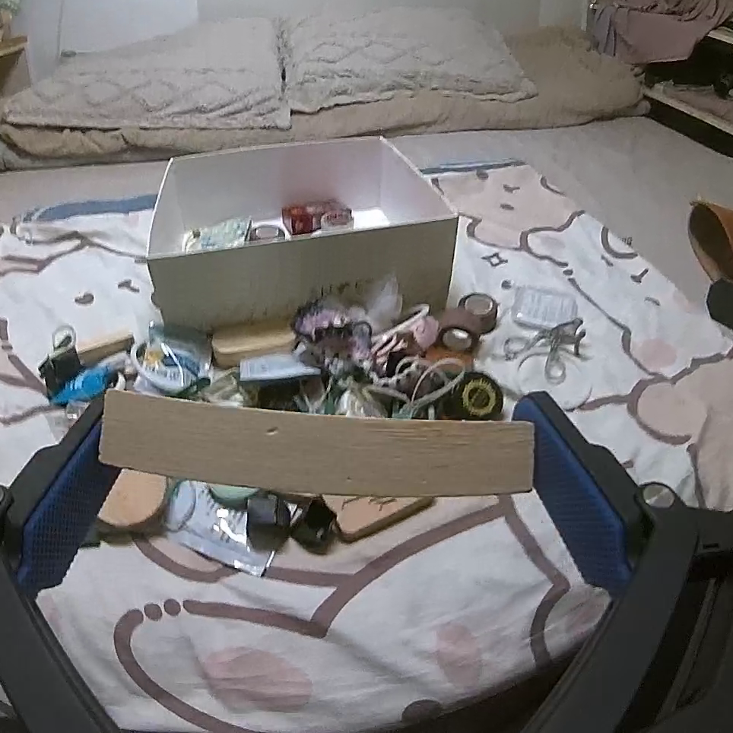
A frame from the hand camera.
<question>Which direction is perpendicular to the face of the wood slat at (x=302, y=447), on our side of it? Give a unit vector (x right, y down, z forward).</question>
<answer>[0.15, -0.13, -0.98]</answer>
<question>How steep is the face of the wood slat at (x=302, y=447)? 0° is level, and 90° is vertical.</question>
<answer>38°</answer>
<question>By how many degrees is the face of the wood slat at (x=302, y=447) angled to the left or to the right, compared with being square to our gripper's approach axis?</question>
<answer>Right by 3°</answer>
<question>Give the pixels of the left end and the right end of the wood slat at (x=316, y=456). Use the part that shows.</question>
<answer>(x=100, y=427) and (x=533, y=458)</answer>
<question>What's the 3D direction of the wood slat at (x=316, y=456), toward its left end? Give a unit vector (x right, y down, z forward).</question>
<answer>[-0.99, -0.07, -0.15]</answer>
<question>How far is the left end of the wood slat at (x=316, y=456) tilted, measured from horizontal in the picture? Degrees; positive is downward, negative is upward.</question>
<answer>-4</answer>
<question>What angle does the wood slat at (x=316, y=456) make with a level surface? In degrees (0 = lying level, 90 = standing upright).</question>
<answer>6°</answer>
